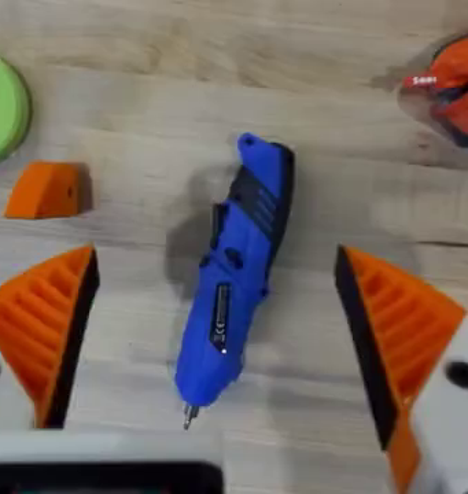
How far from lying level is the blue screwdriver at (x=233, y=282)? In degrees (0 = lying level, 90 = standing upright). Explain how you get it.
Ends: upper (x=276, y=141); lower (x=187, y=429)
Axis, lower to upper (right, down, forward): [0.29, -0.96, -0.04]
Up: [0.01, 0.10, -0.99]
Result: 3 degrees
